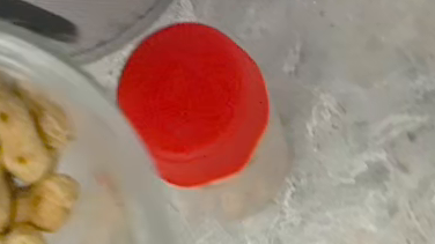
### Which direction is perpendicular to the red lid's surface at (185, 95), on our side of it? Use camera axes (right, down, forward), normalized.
x=-0.15, y=-0.22, z=-0.96

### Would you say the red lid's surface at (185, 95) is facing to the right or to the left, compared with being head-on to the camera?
left

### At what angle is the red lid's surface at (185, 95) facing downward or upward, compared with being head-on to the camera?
15 degrees up

